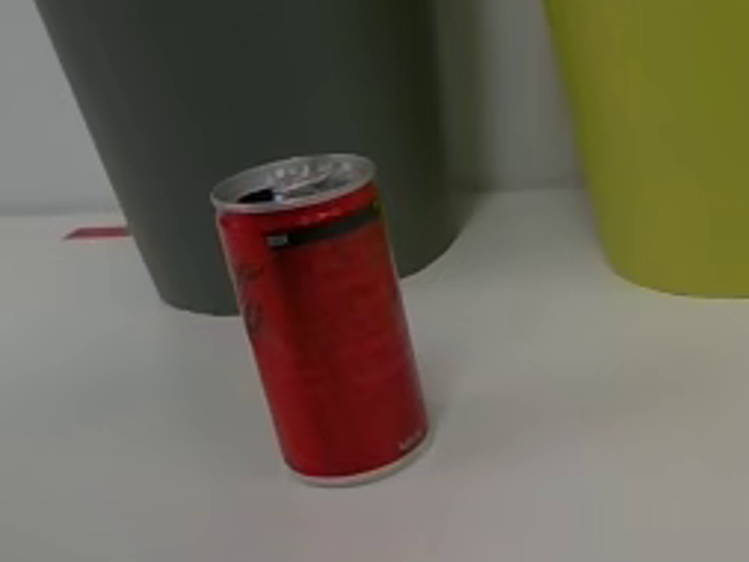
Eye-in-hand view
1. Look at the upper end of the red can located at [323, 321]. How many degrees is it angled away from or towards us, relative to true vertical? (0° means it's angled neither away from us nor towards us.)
towards us by 1 deg
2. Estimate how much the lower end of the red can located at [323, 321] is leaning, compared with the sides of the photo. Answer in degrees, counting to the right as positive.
12
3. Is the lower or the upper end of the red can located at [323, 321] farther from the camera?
the lower end
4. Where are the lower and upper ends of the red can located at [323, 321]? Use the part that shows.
[358, 480] and [289, 159]
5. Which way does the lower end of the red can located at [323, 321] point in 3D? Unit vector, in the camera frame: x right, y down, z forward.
x=0.17, y=0.92, z=0.36
